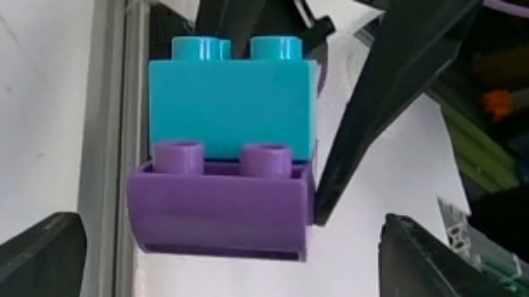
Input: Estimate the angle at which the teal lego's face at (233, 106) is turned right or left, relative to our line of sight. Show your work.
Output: Normal (right, down, forward): [-0.08, 0.16, -0.98]
Result: 7 degrees left.
